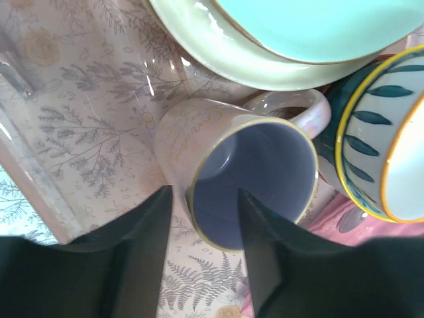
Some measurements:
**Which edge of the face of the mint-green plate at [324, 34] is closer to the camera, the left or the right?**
left

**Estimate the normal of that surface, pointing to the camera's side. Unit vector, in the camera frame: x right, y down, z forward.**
[0.15, 0.21, -0.97]

